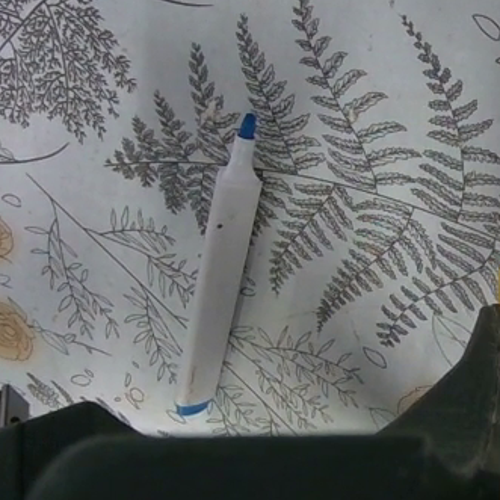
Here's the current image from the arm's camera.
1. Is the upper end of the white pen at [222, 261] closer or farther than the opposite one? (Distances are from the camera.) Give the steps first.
Ends: upper [249, 113]; lower [195, 415]
Axis, lower to upper (right, down, forward): [0.15, -0.83, -0.54]
Result: Closer.
